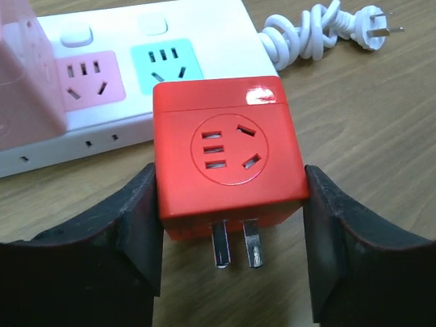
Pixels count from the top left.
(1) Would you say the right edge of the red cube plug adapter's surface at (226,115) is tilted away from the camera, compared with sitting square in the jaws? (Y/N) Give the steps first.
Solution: Normal (right, down, forward): [0.08, -0.34, -0.94]
Line between the fingertips: [0.99, 0.00, -0.11]
Result: Y
